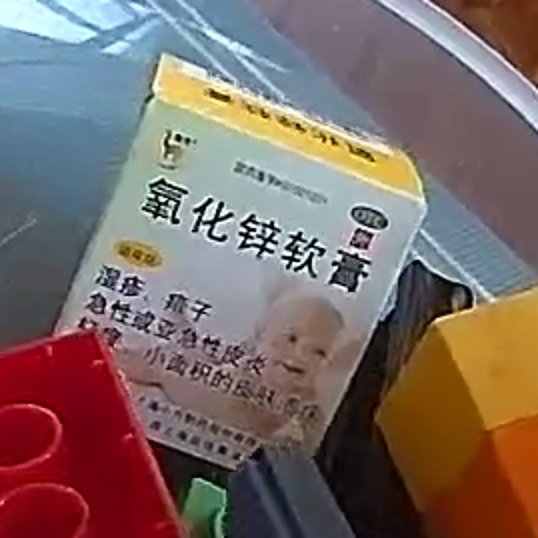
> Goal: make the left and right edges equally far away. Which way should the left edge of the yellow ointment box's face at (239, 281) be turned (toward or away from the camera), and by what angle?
turn it away from the camera by 7 deg
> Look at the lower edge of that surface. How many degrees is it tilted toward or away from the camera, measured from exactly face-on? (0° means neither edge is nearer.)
away by 3 deg
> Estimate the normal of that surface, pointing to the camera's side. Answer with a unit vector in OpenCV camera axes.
x=0.15, y=0.05, z=-0.99
